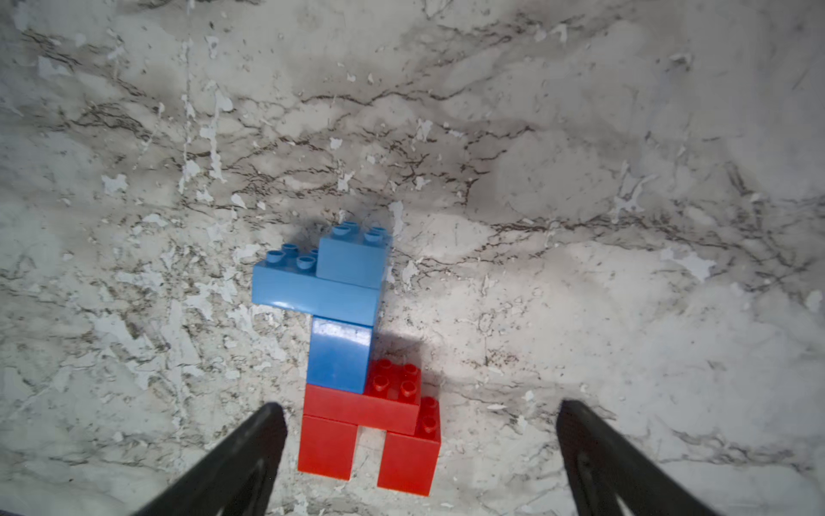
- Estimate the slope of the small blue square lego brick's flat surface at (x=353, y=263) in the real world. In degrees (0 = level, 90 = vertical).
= 1 degree
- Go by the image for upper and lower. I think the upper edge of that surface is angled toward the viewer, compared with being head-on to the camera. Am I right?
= Yep
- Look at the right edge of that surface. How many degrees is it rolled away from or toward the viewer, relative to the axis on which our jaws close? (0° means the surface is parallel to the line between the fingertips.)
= Toward by 1 degree
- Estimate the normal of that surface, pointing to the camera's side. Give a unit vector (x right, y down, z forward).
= (-0.03, 0.26, -0.97)
